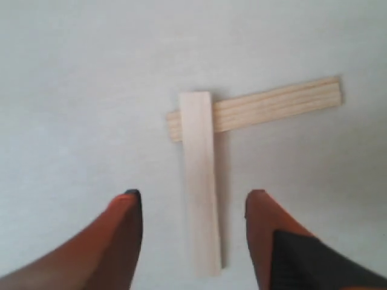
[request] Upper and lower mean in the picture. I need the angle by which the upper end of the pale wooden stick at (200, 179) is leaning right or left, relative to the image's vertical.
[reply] 4° left
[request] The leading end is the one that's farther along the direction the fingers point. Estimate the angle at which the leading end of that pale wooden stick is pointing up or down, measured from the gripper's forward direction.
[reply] 70° up
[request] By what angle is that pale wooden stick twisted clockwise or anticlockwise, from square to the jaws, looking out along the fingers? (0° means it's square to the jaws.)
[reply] 4° anticlockwise
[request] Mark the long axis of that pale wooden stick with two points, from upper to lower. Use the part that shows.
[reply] (194, 92) and (207, 276)
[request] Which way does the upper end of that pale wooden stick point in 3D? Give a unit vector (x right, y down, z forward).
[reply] [-0.07, -1.00, -0.05]
